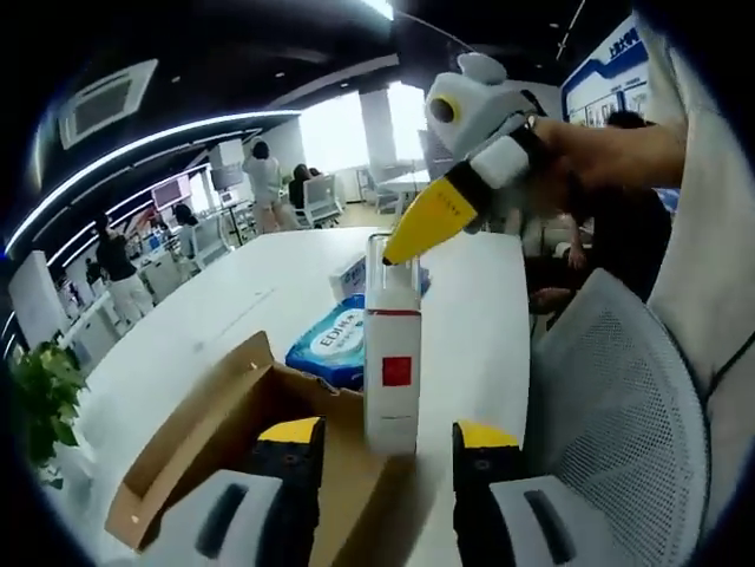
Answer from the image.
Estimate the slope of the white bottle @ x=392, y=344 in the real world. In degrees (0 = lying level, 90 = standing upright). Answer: 51°.
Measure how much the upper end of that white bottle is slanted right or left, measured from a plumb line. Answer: Right by 14°.
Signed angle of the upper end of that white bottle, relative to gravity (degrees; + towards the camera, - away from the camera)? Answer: -38
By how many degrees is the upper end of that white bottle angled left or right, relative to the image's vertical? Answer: Right by 2°.
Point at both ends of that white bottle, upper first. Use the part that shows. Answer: x=396, y=233 and x=388, y=454
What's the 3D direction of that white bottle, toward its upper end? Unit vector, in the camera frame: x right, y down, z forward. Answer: [0.04, -0.99, 0.15]
